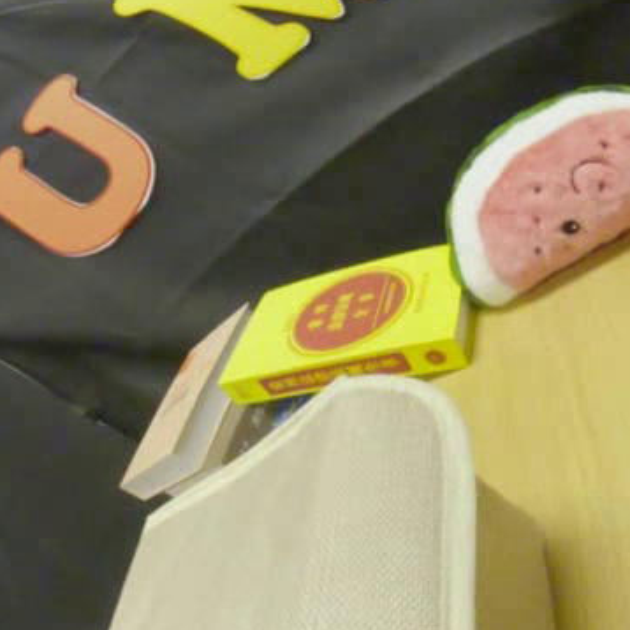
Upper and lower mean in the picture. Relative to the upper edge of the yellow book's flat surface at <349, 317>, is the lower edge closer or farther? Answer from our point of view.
closer

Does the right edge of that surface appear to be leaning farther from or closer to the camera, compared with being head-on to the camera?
closer to the camera

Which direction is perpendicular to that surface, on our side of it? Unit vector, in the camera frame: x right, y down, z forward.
(-0.52, -0.68, -0.53)

